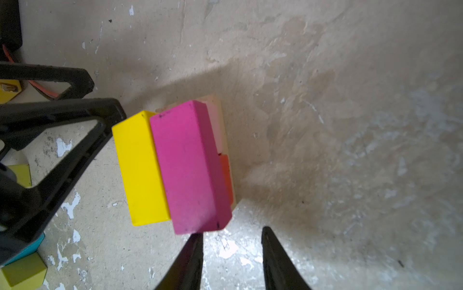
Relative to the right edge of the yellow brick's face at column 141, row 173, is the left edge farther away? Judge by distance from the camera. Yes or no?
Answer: Yes
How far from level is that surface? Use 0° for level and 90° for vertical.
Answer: 1°
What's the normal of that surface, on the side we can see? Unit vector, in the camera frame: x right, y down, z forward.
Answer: x=-0.34, y=0.05, z=-0.94
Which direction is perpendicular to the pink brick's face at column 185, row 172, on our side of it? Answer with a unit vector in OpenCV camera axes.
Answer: x=-0.33, y=0.05, z=-0.94
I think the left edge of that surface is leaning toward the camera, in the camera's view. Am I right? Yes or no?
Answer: No
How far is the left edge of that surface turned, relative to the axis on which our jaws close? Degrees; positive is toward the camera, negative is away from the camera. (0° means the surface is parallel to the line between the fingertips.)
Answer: -20
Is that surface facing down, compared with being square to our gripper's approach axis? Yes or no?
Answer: No
